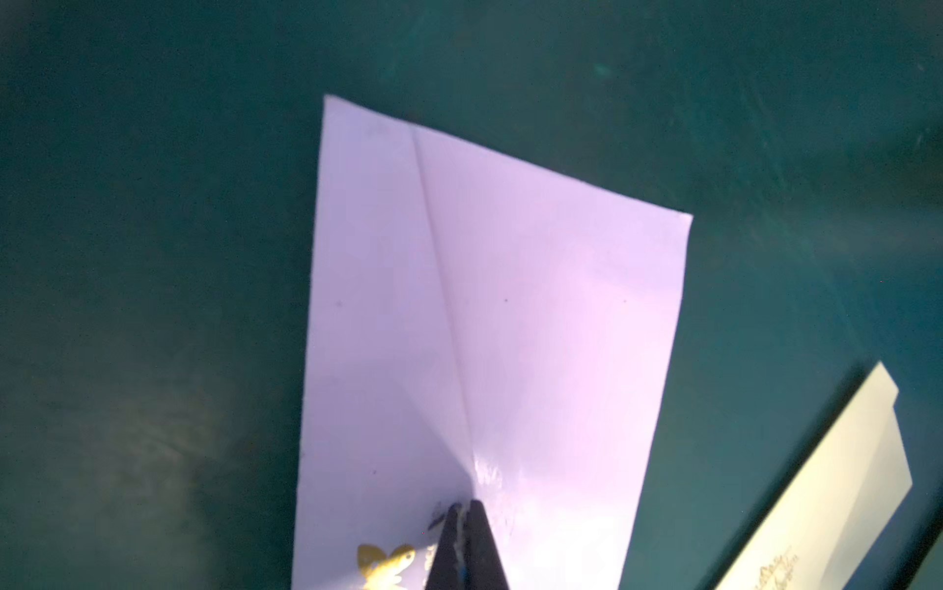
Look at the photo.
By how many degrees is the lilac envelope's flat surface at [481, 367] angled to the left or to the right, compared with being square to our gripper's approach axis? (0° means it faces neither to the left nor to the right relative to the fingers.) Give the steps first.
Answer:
Normal (right, down, forward): x=0.33, y=0.16, z=-0.93
Fingers: x=-0.01, y=-0.40, z=0.92
Result: 19 degrees to the right
